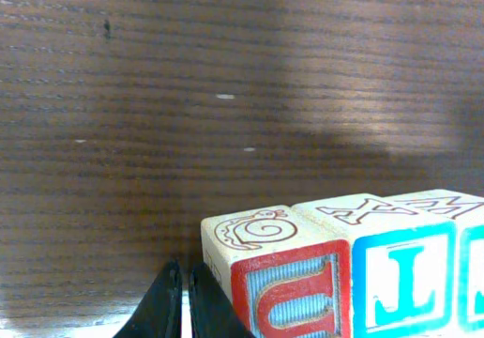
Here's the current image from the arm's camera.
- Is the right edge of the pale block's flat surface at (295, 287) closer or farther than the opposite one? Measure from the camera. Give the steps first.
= Normal (right, down, forward): (0.32, 0.12, -0.94)
Result: Farther
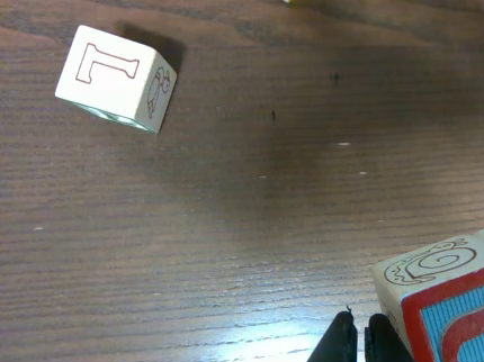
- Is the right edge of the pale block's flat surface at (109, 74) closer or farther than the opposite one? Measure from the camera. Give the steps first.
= Normal (right, down, forward): (-0.12, -0.04, -0.99)
Result: Closer
